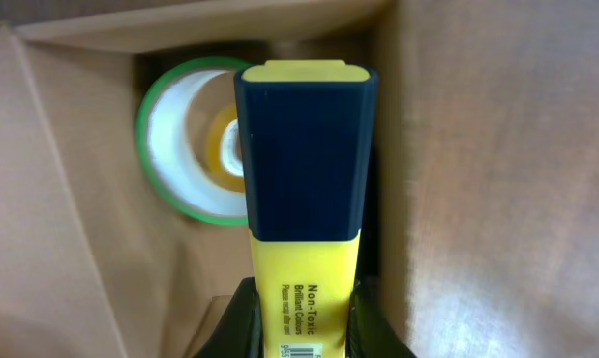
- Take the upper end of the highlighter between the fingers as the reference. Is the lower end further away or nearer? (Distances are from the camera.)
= Further away.
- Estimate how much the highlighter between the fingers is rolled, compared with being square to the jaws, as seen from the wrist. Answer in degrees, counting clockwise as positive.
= 0
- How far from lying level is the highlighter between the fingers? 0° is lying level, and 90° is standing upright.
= 7 deg.
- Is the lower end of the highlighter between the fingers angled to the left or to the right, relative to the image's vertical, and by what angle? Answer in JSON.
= {"direction": "none", "degrees": 0}
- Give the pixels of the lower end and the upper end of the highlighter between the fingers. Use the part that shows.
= (x=303, y=357) and (x=304, y=59)
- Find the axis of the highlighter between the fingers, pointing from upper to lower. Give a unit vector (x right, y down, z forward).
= (0.00, 0.90, 0.43)
